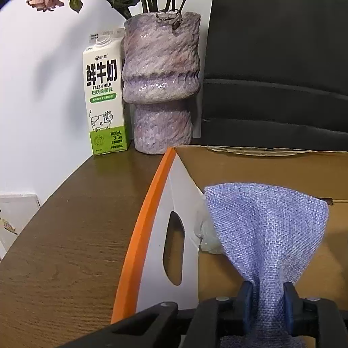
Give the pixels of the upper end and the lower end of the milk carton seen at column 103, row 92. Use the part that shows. column 102, row 30 and column 111, row 154
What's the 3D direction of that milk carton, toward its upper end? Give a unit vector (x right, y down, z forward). (-0.11, -0.90, -0.42)
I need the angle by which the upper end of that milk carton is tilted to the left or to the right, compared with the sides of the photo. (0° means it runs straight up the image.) Left by 4°.
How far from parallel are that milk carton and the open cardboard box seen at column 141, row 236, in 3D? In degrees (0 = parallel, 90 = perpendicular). 88°.
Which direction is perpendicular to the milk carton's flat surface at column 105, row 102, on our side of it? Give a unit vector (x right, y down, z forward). (0.00, 0.43, -0.90)
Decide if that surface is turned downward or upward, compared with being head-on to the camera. Down.
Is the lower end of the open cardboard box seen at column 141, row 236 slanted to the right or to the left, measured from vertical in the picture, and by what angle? Left by 16°.
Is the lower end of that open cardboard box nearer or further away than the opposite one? Nearer.
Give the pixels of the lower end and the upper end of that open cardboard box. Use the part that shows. column 120, row 325 and column 171, row 149
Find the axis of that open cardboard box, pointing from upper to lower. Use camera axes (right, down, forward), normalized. (-0.13, 0.46, -0.88)
